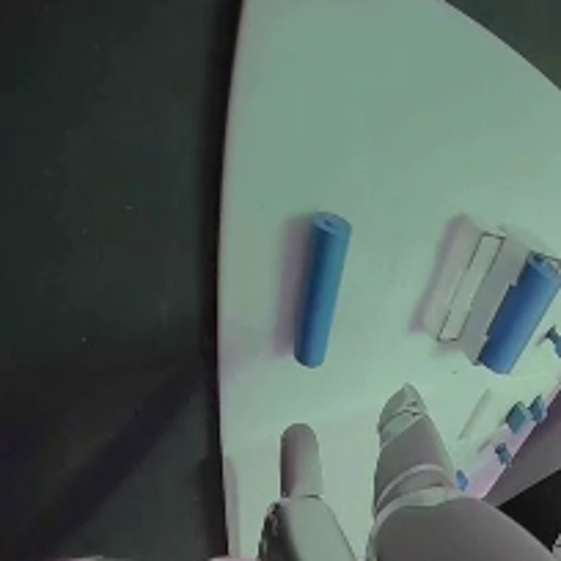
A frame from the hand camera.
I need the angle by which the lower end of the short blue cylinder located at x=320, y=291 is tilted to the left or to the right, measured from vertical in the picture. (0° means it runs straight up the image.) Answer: 10° left.
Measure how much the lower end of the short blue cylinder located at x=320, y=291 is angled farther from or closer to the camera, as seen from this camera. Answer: 29° farther.
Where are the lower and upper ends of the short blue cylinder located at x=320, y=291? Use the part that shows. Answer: x=308, y=366 and x=334, y=215
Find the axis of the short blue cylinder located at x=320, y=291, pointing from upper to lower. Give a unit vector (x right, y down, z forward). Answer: (-0.10, 0.88, 0.46)
